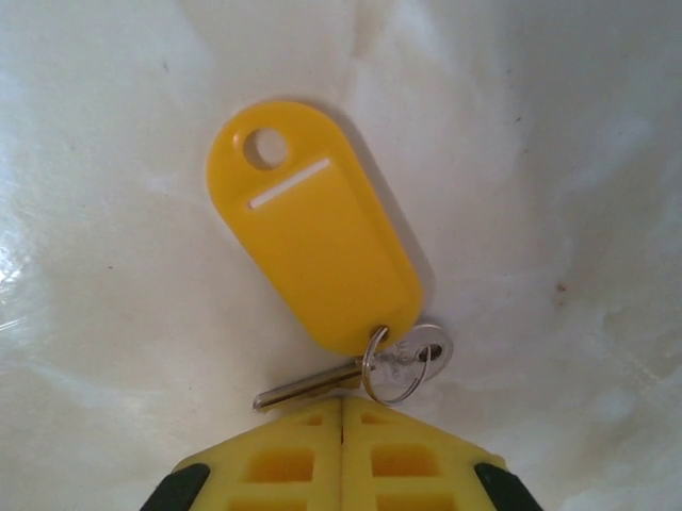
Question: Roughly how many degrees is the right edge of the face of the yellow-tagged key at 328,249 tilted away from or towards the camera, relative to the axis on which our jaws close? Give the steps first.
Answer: Normal (right, down, forward): x=0.21, y=0.46, z=-0.86
Line between the fingertips: x=1.00, y=0.00, z=0.00
Result: 12 deg away

